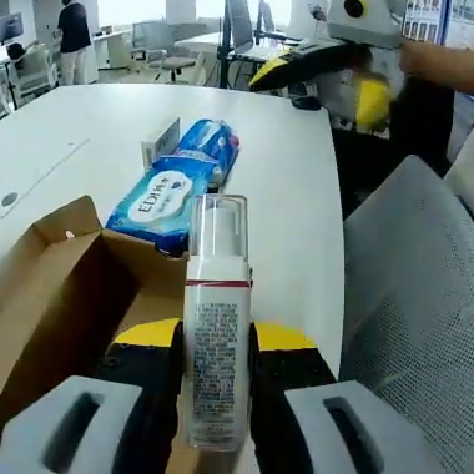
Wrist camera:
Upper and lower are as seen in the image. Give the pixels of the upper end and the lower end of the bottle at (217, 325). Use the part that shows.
(217, 195) and (216, 451)

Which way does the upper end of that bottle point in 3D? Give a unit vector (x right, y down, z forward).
x=-0.02, y=-0.97, z=0.26

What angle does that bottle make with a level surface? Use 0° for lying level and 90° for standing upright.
26°

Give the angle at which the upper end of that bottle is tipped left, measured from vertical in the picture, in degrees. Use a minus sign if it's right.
0

